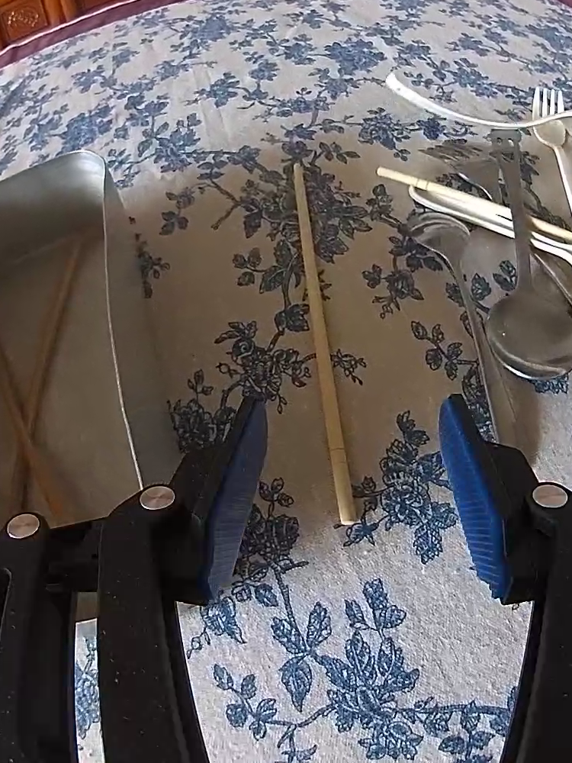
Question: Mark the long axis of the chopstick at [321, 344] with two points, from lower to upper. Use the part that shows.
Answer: [349, 524] and [297, 163]

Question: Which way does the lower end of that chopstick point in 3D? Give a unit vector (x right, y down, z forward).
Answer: [0.09, 0.89, -0.44]

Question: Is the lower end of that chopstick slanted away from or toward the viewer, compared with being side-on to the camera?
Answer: toward the viewer

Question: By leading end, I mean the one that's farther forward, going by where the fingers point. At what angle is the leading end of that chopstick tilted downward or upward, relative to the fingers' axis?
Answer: 38° upward

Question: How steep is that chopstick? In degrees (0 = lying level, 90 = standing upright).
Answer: 0°

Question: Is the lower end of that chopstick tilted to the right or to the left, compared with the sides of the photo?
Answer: to the right

